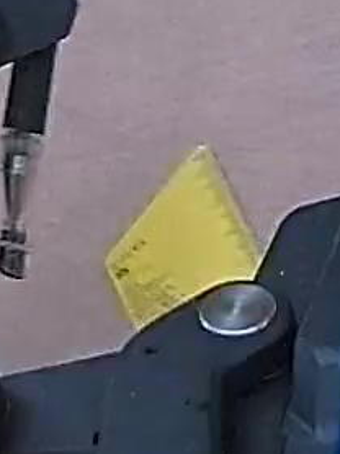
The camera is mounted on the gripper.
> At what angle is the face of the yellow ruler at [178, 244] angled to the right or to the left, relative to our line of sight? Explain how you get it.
Normal (right, down, forward): (-0.70, -0.15, -0.69)
Result: 45 degrees to the left
